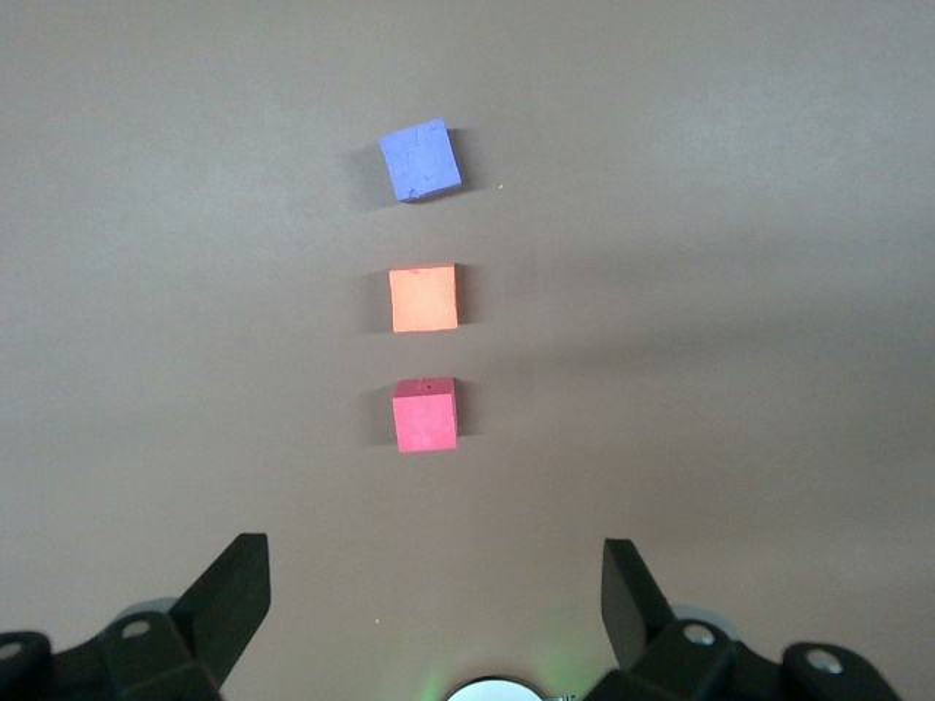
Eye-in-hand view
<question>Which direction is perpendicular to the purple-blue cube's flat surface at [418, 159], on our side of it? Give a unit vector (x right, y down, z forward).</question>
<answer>(0.01, 0.23, -0.97)</answer>
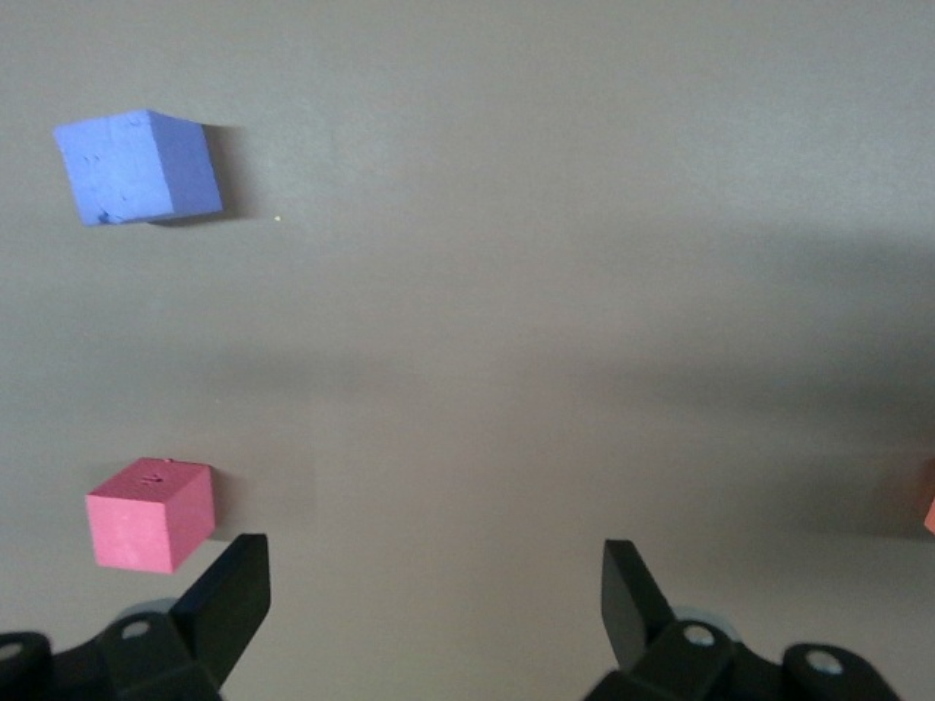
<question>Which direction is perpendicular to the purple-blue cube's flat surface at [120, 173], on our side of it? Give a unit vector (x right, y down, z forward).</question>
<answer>(-0.11, 0.26, -0.96)</answer>
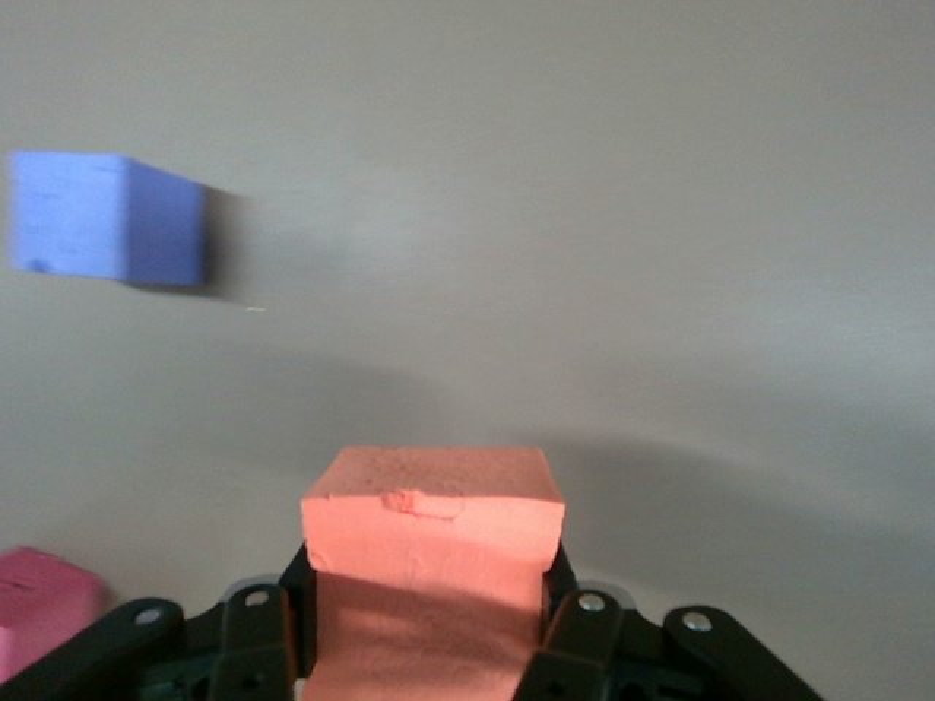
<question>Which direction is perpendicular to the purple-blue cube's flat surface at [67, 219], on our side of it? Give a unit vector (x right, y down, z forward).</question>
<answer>(-0.19, 0.07, -0.98)</answer>
